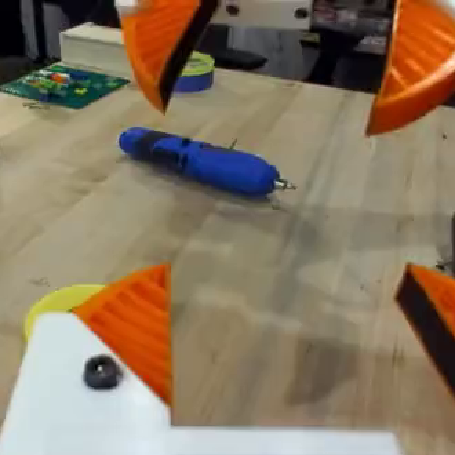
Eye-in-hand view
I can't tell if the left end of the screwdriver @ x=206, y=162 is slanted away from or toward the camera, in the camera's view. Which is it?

Away

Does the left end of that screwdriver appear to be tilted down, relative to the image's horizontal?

No

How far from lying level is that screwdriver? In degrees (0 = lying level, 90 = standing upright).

1°

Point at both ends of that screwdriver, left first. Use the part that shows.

x=119, y=136 and x=294, y=189

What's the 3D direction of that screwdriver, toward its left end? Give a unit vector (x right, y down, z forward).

(-0.88, -0.32, 0.35)

